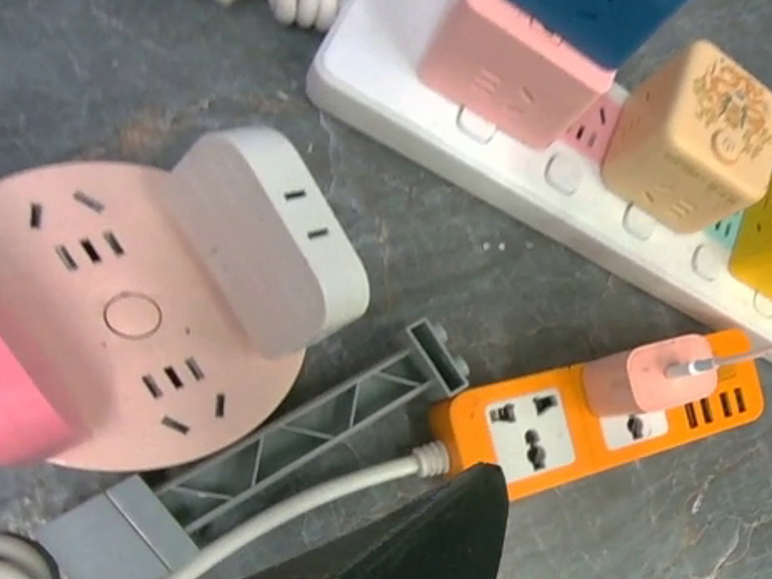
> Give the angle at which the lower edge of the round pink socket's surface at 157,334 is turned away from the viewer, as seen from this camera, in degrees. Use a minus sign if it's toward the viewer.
-9
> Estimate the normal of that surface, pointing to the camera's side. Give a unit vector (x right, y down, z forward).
[0.20, -0.21, -0.96]
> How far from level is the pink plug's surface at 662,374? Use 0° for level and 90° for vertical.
1°
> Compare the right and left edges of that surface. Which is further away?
The right edge
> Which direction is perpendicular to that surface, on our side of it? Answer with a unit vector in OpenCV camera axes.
[0.19, -0.20, -0.96]
